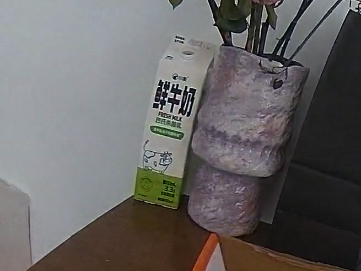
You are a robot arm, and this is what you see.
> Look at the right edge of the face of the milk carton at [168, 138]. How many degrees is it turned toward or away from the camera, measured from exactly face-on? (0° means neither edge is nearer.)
14 degrees toward
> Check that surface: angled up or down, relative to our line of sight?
Down
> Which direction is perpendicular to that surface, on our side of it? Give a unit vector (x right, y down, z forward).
[-0.21, 0.21, -0.96]
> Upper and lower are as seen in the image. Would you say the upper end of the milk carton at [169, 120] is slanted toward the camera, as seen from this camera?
Yes
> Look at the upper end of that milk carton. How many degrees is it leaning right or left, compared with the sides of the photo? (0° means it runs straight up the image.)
13 degrees right
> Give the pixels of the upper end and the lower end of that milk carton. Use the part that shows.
[191, 38] and [154, 204]
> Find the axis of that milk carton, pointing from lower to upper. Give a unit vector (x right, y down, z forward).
[0.21, -0.95, -0.24]
